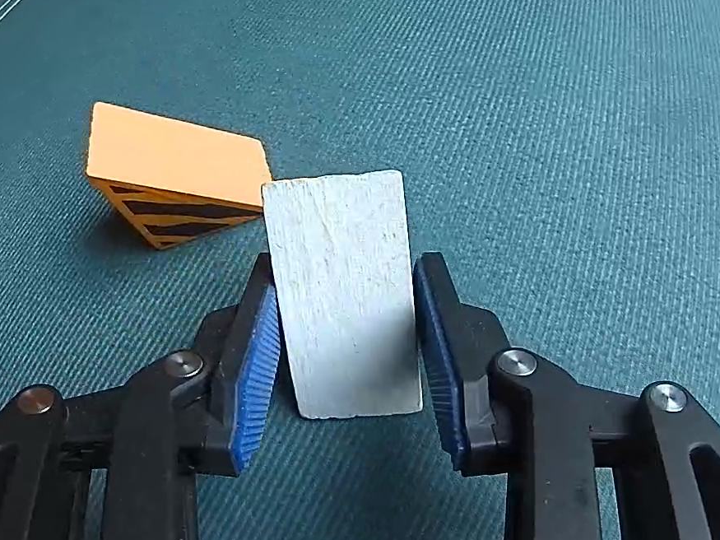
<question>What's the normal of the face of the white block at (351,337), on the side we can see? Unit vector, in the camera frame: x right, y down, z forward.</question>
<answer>x=-0.03, y=0.38, z=-0.93</answer>
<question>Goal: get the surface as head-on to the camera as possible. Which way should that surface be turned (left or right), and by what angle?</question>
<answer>turn it right by 3 degrees</answer>
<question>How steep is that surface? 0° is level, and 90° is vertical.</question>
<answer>47 degrees</answer>
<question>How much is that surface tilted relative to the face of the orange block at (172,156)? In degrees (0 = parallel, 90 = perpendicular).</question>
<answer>68 degrees</answer>
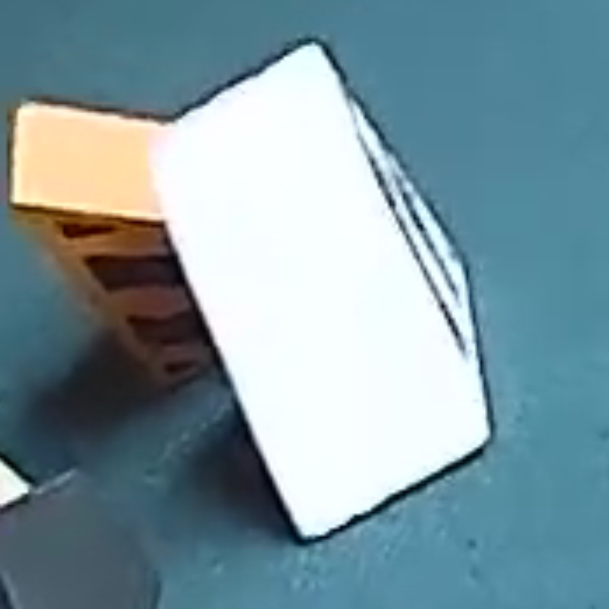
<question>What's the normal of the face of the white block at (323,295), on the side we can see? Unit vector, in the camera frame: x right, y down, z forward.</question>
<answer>x=-0.34, y=-0.07, z=-0.94</answer>
